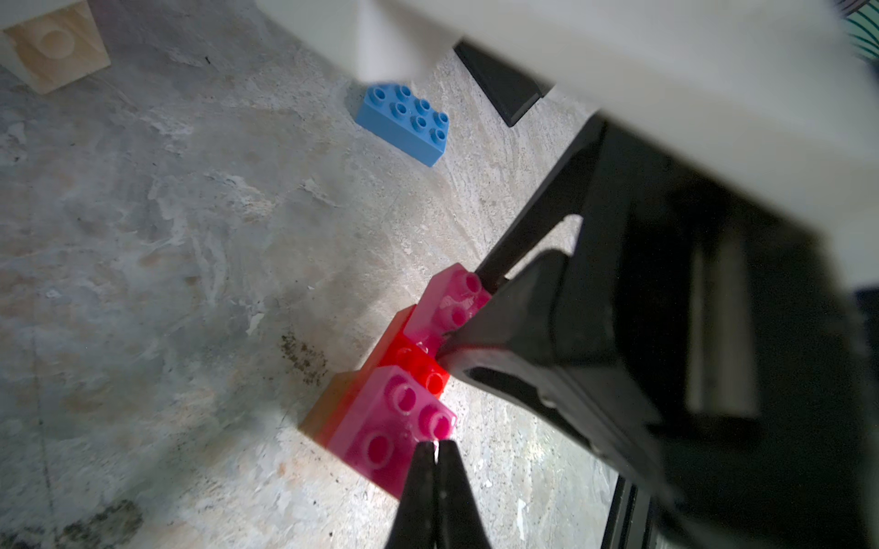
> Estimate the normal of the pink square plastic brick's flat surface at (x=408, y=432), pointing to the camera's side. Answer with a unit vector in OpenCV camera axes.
x=0.33, y=-0.24, z=-0.91
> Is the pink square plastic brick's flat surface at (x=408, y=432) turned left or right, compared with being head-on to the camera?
right
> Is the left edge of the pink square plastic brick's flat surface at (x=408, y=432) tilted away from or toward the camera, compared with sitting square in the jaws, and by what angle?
18 degrees toward the camera
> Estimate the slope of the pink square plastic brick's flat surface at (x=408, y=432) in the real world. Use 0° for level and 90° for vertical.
12 degrees
